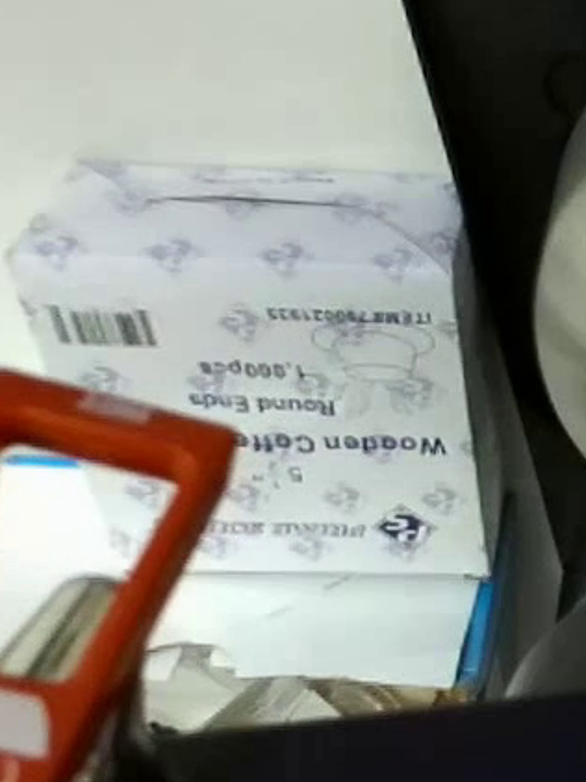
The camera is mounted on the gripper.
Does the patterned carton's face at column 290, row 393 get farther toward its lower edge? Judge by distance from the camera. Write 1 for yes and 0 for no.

1

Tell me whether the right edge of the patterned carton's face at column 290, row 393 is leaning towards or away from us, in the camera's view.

Towards us.

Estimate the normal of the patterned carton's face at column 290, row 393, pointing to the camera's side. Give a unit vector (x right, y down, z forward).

(-0.23, 0.59, -0.77)

